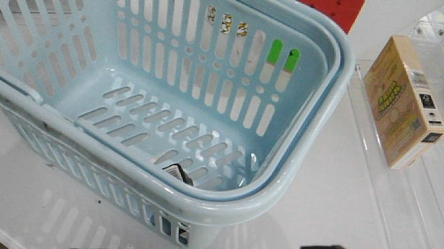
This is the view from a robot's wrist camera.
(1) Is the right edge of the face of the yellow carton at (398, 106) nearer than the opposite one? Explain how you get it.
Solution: Normal (right, down, forward): x=-0.99, y=-0.06, z=-0.15
Result: yes
